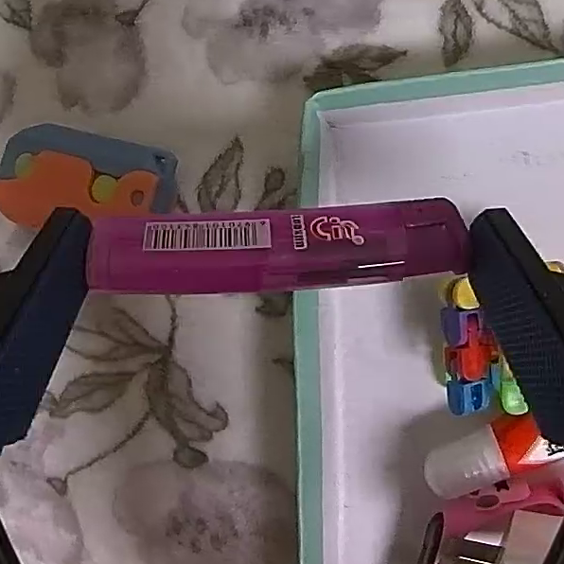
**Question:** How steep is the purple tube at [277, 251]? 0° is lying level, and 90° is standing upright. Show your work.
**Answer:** Ends: right [467, 230]; left [87, 258]
Axis, left to right (right, down, forward): [1.00, -0.08, 0.06]
Up: [-0.23, 0.01, -0.97]
Result: 17 degrees

